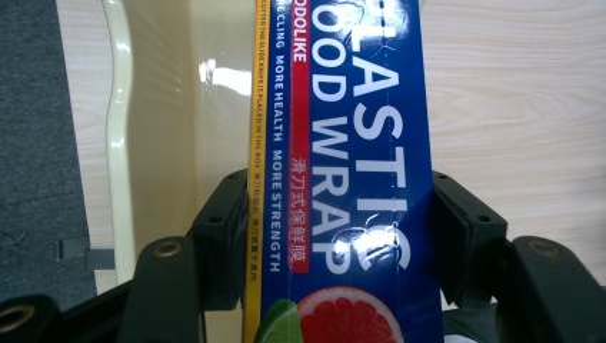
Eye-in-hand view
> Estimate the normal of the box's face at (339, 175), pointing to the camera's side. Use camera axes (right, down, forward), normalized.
[0.06, -0.22, -0.97]
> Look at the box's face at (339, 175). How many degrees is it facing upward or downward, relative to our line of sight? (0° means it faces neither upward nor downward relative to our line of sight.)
12° upward
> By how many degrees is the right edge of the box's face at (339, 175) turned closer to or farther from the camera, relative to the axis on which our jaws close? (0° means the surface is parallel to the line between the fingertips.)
4° farther from the camera
